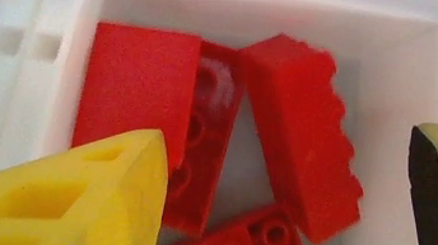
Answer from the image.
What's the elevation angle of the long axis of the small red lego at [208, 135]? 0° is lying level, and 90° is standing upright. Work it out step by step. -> Ends: lower [190, 236]; upper [224, 45]
Axis, upper to lower (right, down, forward): x=-0.16, y=0.98, z=0.07
Up: x=0.05, y=-0.02, z=-1.00
Result: 5 degrees
